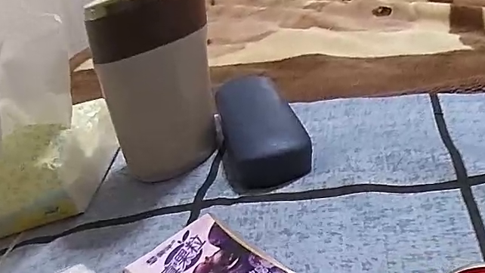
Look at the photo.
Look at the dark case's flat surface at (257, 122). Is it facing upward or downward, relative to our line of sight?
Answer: up
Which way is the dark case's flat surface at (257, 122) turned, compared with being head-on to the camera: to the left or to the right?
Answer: left
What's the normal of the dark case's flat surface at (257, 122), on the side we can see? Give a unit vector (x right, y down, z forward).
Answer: x=-0.18, y=-0.87, z=-0.46
